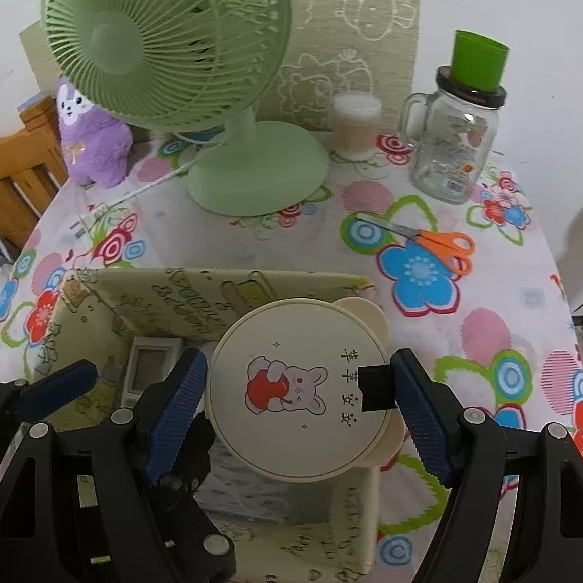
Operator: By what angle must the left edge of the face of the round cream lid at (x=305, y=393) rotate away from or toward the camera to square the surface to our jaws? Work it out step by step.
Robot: Normal (right, down, forward): [-0.13, -0.31, -0.94]
Line between the fingertips: [1.00, 0.00, -0.02]
Result: turn it 6 deg toward the camera
